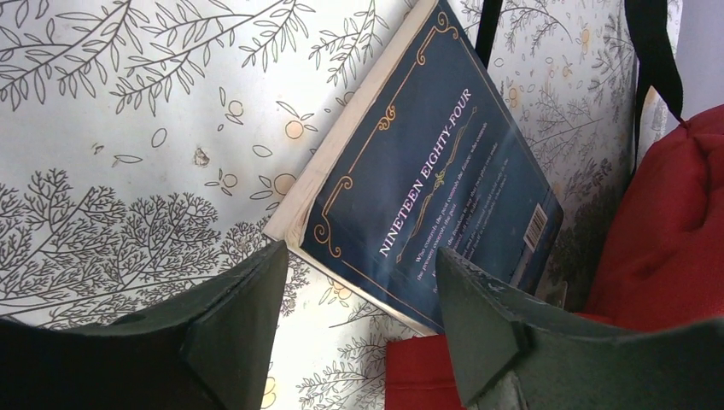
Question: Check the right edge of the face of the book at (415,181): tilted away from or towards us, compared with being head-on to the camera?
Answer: away

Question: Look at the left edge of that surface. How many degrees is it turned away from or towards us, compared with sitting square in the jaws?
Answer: towards by 39°

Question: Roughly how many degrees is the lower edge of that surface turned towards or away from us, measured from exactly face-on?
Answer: away by 5°

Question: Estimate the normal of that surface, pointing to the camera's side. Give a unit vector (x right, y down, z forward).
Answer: [0.62, 0.11, -0.78]

